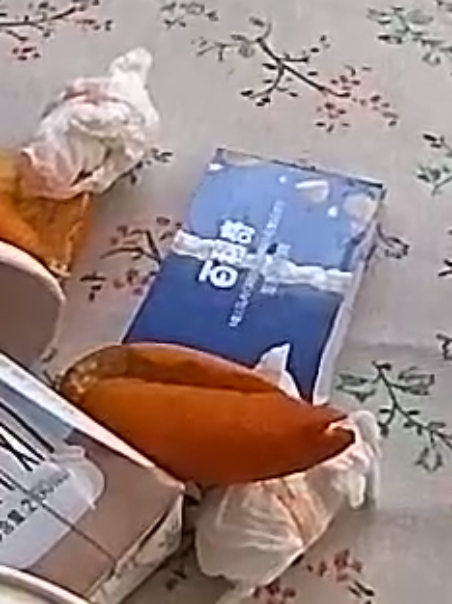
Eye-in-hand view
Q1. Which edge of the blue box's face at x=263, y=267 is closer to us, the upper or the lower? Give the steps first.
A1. Normal (right, down, forward): (0.07, -0.68, -0.73)
Result: Lower

